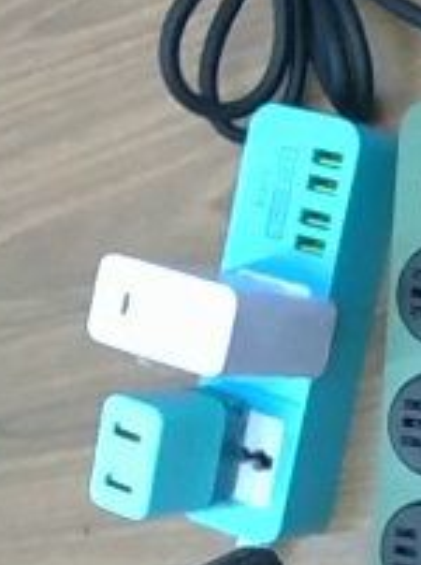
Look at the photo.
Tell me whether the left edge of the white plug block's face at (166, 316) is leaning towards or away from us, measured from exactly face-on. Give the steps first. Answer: Normal (right, down, forward): (-0.64, -0.06, -0.77)
Result: away from us
